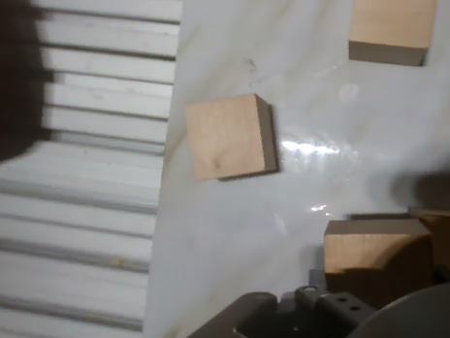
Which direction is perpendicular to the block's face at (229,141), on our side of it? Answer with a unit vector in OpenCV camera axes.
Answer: (-0.27, 0.01, -0.96)
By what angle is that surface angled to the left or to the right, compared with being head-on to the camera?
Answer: to the left by 15°
